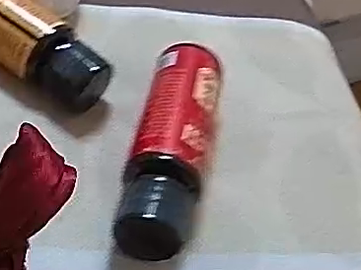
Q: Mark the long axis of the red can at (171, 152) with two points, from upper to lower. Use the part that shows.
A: (195, 43) and (141, 259)
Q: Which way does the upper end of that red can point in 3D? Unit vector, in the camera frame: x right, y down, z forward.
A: (0.19, -0.76, 0.62)
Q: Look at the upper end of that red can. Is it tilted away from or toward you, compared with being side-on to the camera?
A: away
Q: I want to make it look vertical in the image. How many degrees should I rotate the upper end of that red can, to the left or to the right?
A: turn it left by 14°
